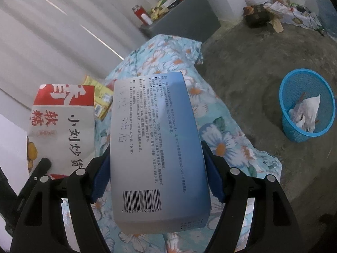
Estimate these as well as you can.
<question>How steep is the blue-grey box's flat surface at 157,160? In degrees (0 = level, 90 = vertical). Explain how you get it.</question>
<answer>Normal (right, down, forward): (-0.01, -0.43, -0.91)
Up: (-0.58, -0.37, -0.73)
Result: 35°</answer>
